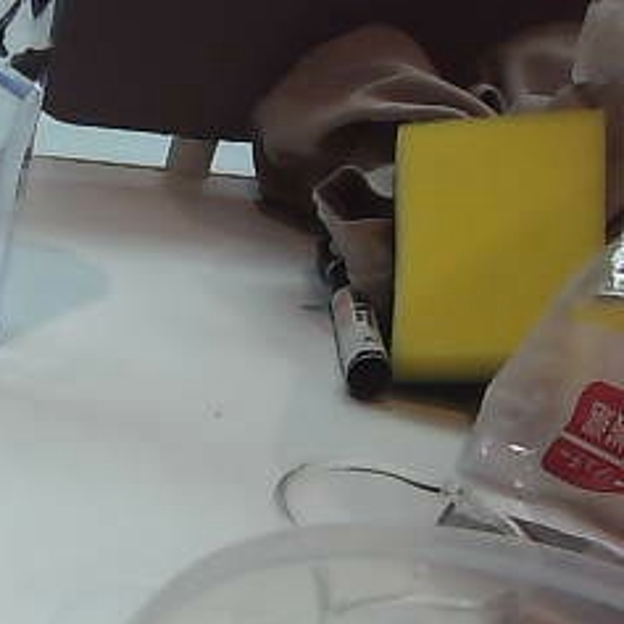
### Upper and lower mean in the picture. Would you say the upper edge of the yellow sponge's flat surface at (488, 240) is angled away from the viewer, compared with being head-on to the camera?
Yes

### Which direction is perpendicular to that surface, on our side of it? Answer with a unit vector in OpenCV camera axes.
x=-0.07, y=-0.42, z=-0.90

